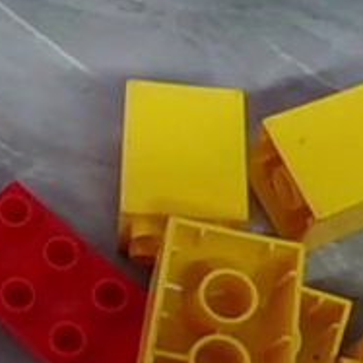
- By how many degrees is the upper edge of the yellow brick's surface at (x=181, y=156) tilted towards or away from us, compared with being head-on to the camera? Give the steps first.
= Normal (right, down, forward): (0.10, -0.41, -0.91)
Result: 26 degrees away
